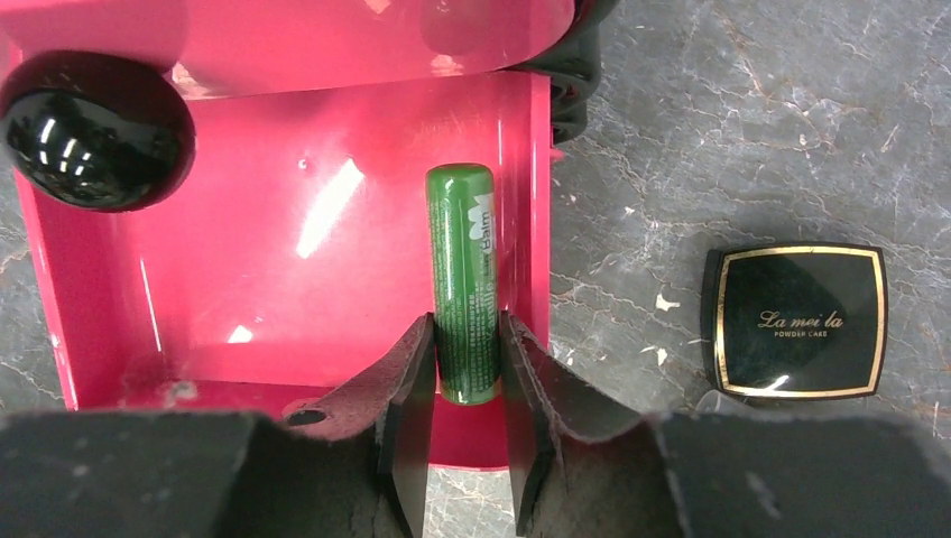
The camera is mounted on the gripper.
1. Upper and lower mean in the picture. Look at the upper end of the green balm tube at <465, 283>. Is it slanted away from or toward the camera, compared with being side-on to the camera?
toward
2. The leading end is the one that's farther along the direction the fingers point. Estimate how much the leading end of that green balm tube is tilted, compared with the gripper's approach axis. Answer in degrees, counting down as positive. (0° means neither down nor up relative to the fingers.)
-55
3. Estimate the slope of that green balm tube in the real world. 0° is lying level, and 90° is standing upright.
11°
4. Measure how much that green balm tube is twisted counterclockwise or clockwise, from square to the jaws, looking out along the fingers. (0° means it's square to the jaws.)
counterclockwise by 2°
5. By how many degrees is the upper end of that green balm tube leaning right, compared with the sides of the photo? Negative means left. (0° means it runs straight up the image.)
-2
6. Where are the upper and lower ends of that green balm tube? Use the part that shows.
<460, 163> and <469, 404>
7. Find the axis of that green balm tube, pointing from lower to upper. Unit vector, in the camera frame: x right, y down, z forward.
x=-0.03, y=-0.96, z=-0.26
